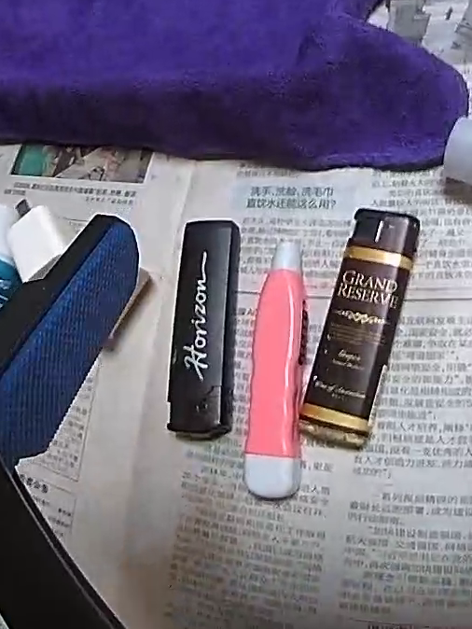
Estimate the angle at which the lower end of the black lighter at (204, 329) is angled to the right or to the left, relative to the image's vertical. 3 deg left
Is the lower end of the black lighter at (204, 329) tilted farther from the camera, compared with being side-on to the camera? No
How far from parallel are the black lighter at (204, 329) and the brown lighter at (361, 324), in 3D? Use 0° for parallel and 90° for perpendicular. 19 deg
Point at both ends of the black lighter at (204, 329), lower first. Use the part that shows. (201, 439) and (212, 218)
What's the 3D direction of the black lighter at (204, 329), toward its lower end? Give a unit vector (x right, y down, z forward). (-0.06, 0.96, -0.26)
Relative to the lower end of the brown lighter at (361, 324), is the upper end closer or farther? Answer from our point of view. Farther
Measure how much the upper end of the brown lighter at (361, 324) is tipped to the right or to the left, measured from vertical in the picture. 17 deg right
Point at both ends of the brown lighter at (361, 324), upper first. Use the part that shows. (394, 210) and (326, 436)
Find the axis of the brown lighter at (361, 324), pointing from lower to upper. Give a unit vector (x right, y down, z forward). (0.35, -0.93, 0.11)
